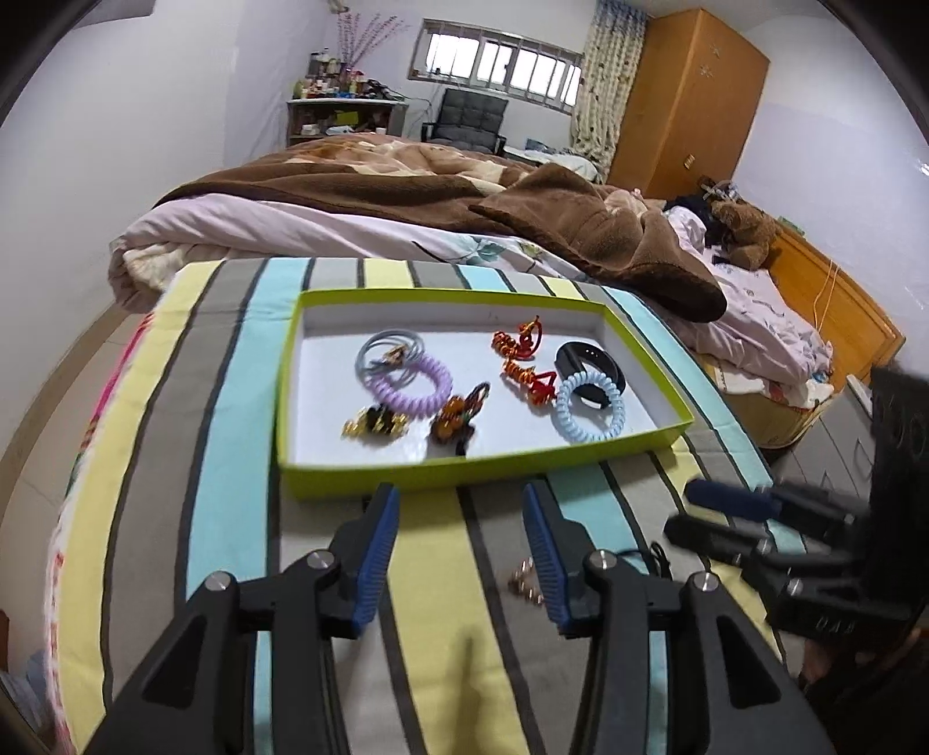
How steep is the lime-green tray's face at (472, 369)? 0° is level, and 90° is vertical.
1 degree

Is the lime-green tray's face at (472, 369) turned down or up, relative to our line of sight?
up

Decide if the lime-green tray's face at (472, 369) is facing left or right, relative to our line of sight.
right

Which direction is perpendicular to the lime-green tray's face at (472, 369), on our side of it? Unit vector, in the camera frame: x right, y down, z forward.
x=0.22, y=-0.71, z=-0.67

